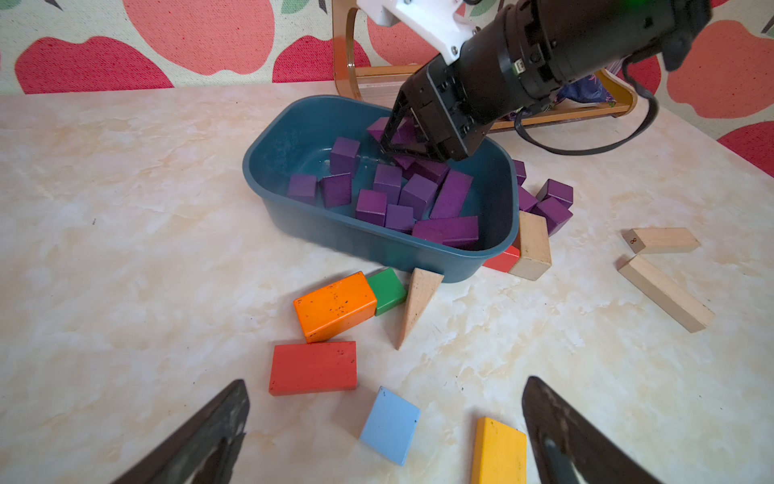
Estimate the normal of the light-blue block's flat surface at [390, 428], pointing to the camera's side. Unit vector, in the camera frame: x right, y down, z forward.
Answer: (0.11, -0.57, -0.81)
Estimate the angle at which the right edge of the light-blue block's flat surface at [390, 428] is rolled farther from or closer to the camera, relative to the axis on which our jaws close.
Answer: 6 deg farther from the camera
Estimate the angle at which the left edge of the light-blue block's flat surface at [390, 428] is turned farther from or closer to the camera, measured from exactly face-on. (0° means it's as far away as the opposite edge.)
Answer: 7 deg closer to the camera
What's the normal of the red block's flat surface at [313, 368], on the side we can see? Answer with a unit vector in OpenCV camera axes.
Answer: (0.13, -0.54, -0.83)
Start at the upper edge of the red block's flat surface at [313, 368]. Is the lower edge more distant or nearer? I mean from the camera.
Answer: nearer
